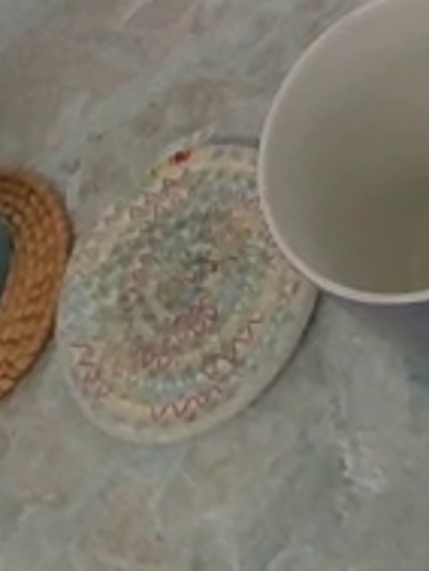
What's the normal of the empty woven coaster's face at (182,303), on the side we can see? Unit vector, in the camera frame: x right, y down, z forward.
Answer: [-0.52, -0.37, -0.77]
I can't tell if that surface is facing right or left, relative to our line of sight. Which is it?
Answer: Left
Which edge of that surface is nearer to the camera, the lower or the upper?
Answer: Lower
